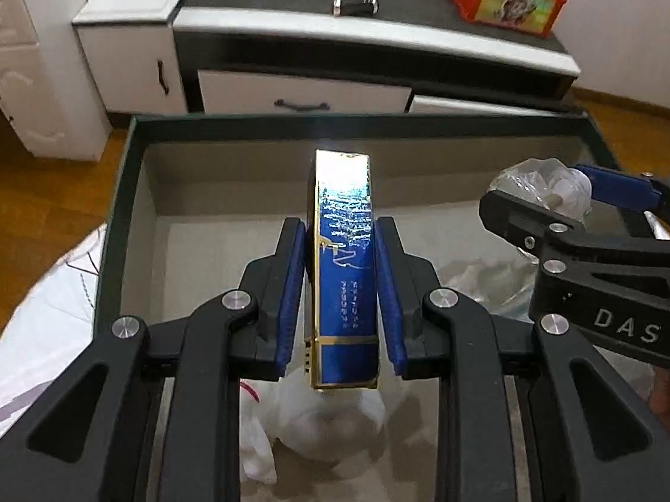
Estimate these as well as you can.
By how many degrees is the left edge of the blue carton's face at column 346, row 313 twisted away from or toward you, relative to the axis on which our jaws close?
toward by 14 degrees
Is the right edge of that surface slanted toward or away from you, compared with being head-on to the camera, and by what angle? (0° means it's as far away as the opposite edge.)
away by 16 degrees
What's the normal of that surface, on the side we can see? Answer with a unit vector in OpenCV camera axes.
x=0.25, y=-0.29, z=-0.92
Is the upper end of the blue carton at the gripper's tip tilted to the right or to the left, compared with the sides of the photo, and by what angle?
left by 2 degrees
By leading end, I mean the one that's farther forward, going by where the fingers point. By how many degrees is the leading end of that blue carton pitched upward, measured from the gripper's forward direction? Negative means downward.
36
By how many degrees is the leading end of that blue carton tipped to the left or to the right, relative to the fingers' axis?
left by 1 degree
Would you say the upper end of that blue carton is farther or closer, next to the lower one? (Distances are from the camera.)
farther
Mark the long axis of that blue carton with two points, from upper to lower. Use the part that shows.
column 338, row 149 and column 346, row 390
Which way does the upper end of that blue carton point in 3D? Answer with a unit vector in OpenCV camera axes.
x=-0.02, y=-0.93, z=0.35
